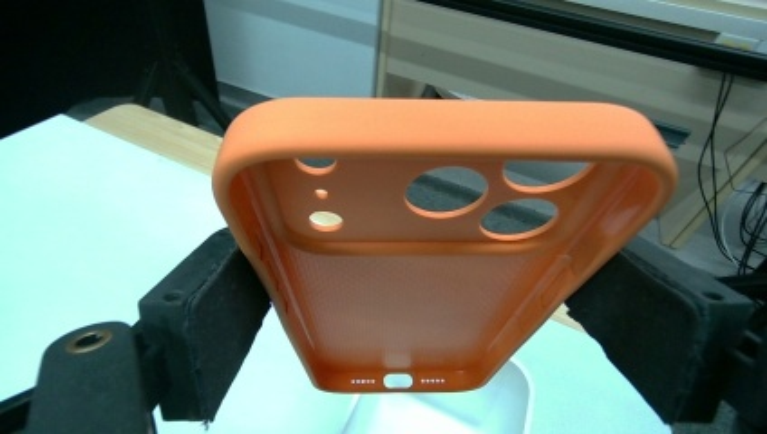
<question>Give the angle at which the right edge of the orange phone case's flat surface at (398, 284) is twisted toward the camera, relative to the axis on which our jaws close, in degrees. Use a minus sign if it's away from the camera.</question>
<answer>0</answer>
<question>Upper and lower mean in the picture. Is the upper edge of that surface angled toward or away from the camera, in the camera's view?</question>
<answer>toward</answer>
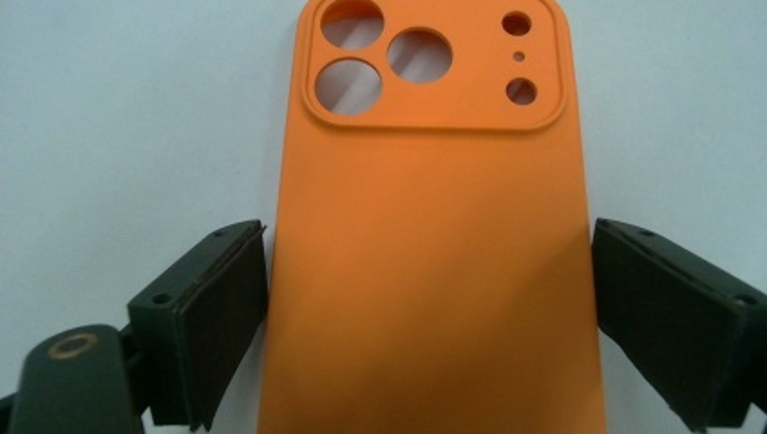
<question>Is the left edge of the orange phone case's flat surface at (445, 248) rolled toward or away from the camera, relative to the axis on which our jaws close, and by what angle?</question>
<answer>2 degrees away</answer>
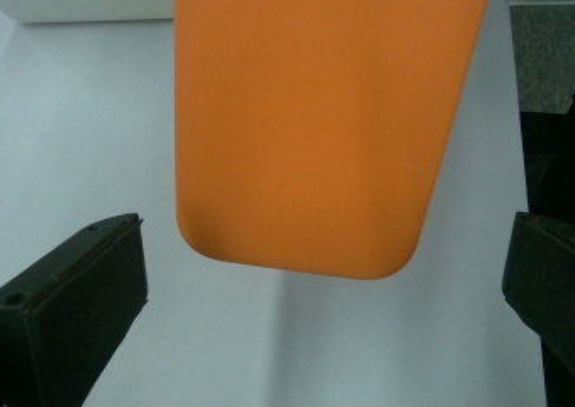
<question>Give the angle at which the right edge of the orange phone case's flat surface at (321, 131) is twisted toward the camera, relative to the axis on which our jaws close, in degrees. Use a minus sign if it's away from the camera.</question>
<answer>5</answer>
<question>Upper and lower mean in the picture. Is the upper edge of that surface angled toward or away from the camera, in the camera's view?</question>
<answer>toward</answer>
